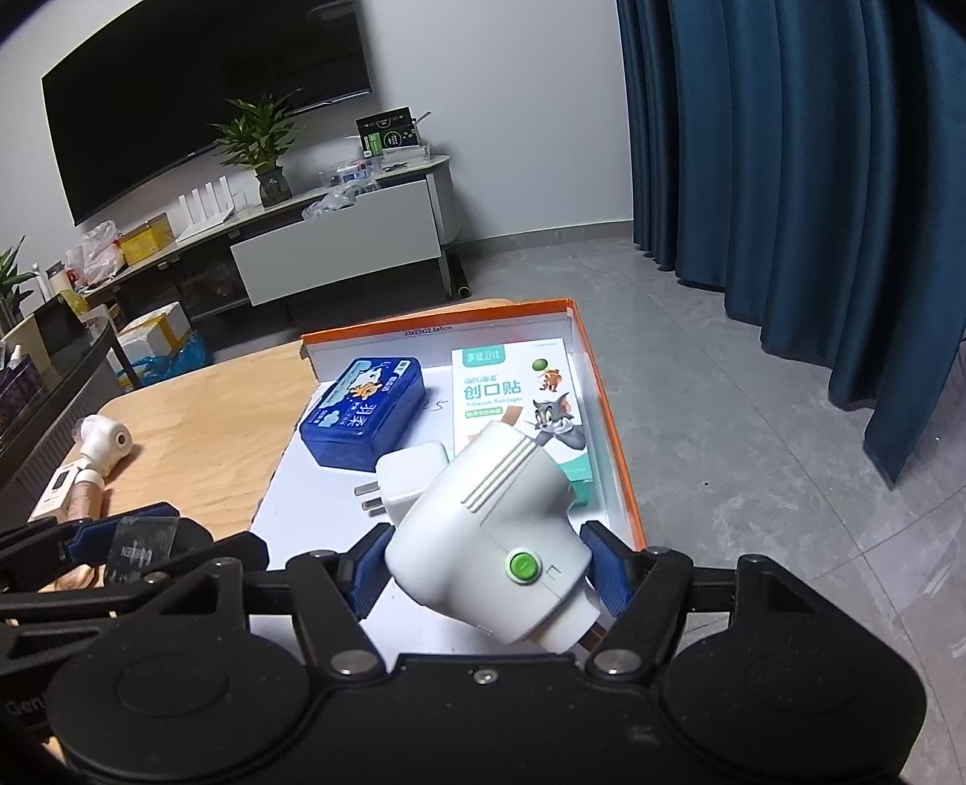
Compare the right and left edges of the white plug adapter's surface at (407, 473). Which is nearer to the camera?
the right edge
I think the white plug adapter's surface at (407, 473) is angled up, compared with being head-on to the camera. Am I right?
yep
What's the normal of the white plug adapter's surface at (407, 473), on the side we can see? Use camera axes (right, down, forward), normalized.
(-0.18, -0.74, -0.65)
